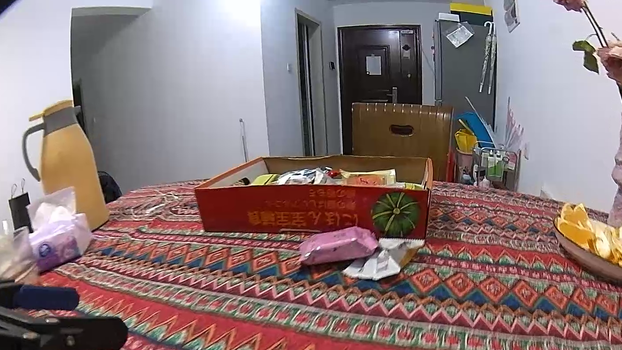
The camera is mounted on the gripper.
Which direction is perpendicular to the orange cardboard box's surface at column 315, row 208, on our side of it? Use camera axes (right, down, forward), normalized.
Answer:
x=-0.32, y=0.25, z=-0.91
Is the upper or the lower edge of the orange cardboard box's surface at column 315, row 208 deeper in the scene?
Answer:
the lower edge
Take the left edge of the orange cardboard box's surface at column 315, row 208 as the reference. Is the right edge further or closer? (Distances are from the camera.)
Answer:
closer
